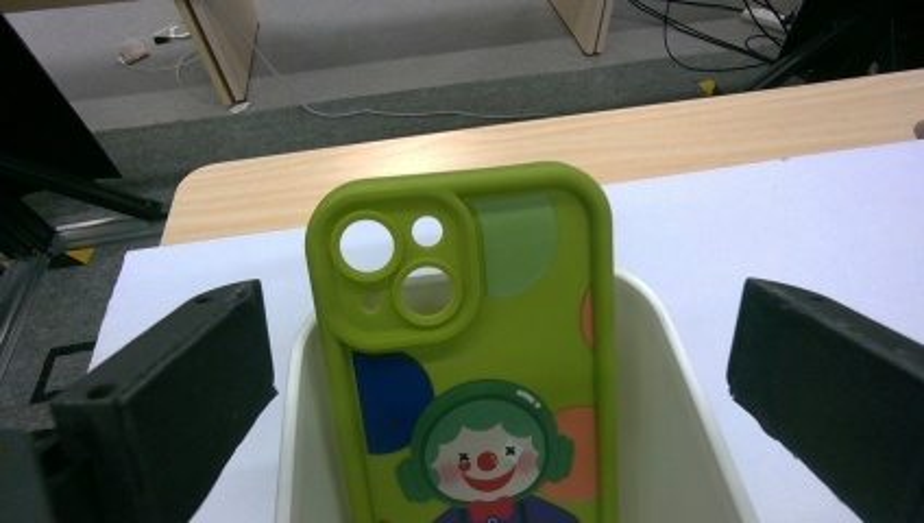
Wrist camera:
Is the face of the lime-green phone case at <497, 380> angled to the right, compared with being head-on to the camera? Yes.
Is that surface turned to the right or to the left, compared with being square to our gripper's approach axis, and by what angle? Right by 5°.
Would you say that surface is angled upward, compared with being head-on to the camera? No.
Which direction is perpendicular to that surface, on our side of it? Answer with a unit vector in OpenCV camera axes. x=0.08, y=0.22, z=-0.97
